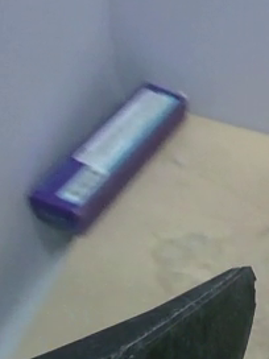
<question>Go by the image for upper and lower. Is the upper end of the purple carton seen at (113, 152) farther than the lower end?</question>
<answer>Yes.</answer>
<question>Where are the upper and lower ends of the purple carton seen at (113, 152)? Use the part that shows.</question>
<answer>(173, 88) and (47, 223)</answer>
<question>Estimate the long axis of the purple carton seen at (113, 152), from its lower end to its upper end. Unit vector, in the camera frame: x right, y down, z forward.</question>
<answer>x=0.52, y=-0.70, z=0.48</answer>
